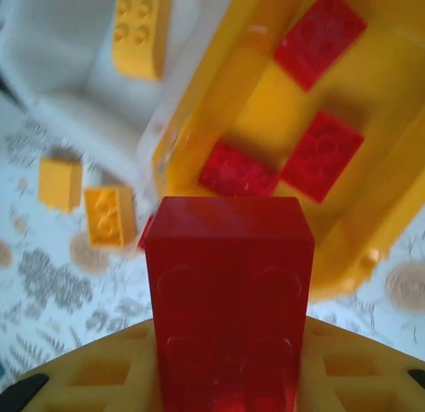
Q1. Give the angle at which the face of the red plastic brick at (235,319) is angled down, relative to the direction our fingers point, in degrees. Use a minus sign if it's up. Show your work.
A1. Normal (right, down, forward): x=-0.05, y=0.37, z=-0.93
Fingers: x=0.02, y=-0.42, z=0.91
Result: -4

